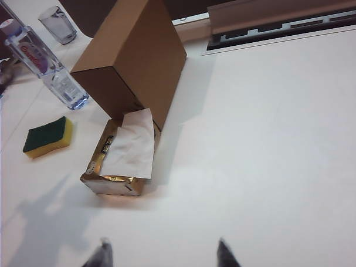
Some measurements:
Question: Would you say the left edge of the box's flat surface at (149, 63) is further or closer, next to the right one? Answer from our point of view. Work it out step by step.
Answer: Normal (right, down, forward): (0.89, -0.03, -0.45)
Result: closer

